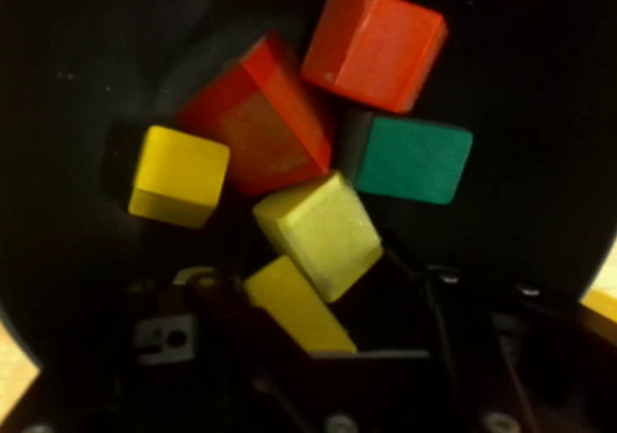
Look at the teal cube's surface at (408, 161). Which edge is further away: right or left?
right

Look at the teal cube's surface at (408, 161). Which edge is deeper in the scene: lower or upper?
lower

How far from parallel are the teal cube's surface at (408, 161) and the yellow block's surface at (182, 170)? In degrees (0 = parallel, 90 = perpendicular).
23 deg

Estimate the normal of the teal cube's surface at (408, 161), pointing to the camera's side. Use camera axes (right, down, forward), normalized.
[0.07, 0.34, -0.94]

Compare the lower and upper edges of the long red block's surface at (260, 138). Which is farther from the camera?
lower

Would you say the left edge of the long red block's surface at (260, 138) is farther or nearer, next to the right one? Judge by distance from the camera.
farther

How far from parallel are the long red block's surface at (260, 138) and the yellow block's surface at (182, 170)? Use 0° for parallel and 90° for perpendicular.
48 deg

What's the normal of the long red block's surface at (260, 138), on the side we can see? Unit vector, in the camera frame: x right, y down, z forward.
[-0.22, 0.63, -0.75]

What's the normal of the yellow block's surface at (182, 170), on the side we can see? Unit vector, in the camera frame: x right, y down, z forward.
[0.40, 0.13, -0.91]

